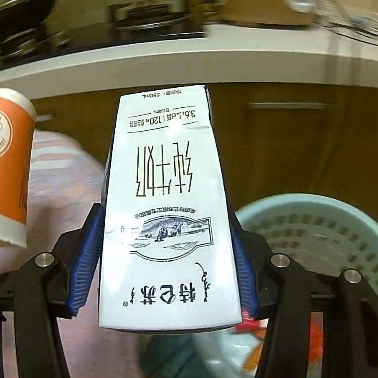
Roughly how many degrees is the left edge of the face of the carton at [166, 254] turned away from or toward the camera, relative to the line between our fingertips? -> away by 9 degrees
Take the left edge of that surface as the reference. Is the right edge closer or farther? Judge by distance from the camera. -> closer
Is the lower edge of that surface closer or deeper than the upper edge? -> closer
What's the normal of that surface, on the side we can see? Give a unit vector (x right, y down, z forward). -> [-0.07, -0.56, -0.82]
